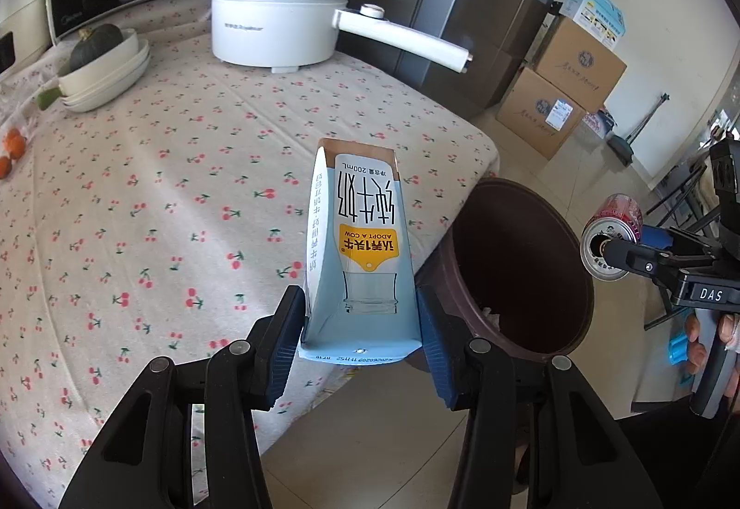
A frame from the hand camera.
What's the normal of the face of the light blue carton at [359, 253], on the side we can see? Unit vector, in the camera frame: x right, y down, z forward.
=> x=0.27, y=-0.39, z=-0.88
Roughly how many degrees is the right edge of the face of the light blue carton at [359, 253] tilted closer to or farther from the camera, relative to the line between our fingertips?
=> 14 deg farther
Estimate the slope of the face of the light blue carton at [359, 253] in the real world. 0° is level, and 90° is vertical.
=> 5 deg
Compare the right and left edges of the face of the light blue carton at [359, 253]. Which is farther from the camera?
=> right
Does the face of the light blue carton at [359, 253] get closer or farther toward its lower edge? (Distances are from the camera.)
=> closer
